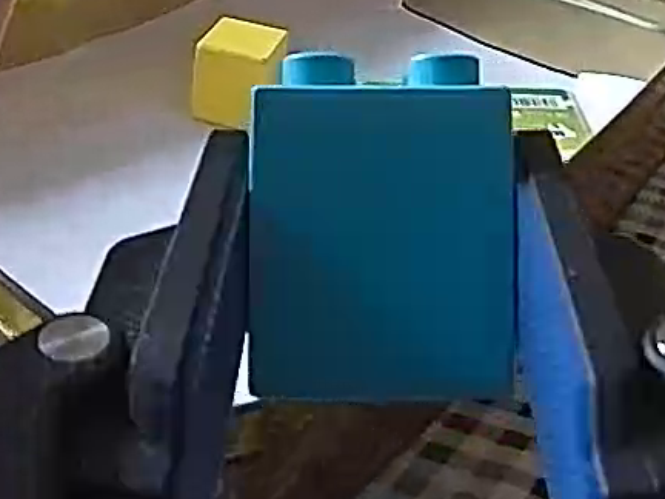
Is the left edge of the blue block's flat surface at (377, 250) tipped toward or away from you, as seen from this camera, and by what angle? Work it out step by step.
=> Normal (right, down, forward): [-0.08, 0.11, -0.99]
Result: 2° away from me
